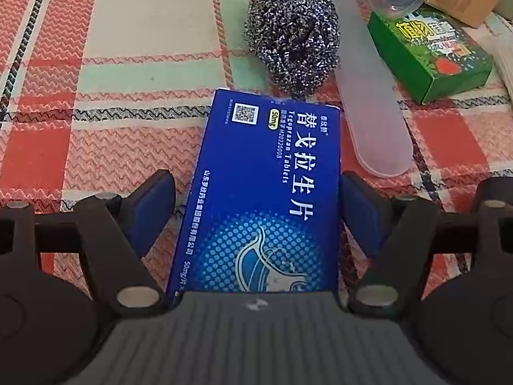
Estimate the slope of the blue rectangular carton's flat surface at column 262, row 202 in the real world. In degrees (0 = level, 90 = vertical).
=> 1°
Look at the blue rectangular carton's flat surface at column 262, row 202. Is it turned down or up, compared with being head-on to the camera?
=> up
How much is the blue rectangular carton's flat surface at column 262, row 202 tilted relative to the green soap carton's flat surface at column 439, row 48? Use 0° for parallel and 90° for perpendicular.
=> 3°
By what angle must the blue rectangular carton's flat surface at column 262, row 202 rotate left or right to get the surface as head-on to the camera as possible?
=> turn it 7° left
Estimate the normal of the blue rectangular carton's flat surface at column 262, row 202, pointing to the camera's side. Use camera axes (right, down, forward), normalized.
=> [0.09, -0.48, -0.87]
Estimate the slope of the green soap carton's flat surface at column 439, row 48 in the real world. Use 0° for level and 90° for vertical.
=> 4°
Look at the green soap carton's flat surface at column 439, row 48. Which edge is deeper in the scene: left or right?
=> right
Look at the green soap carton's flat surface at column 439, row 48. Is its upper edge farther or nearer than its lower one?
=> farther
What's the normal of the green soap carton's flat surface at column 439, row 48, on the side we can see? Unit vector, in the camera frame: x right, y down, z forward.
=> [0.13, -0.50, -0.85]
